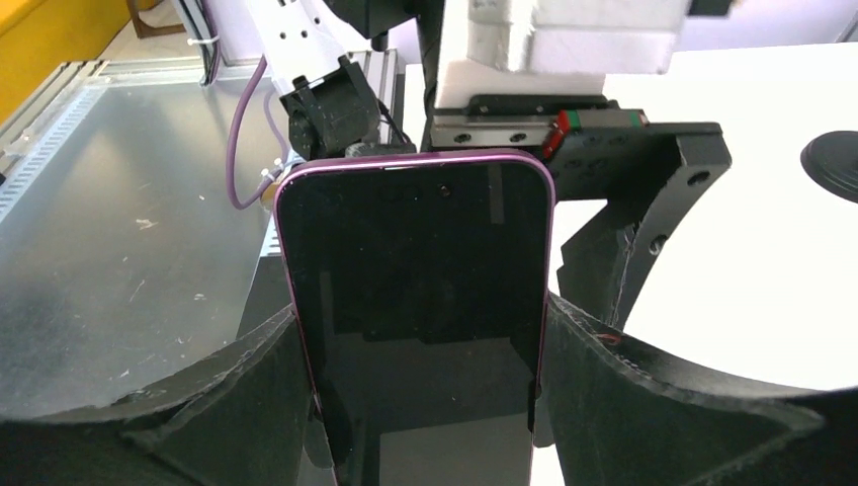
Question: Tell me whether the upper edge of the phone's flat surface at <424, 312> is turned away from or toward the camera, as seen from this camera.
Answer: Toward the camera.

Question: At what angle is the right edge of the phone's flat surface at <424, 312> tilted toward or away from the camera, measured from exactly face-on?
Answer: 3 degrees away from the camera.

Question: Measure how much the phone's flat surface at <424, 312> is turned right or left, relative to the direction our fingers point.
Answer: 4 degrees right.

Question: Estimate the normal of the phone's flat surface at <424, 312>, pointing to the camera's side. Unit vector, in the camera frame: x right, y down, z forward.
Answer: [0.06, 0.42, -0.91]

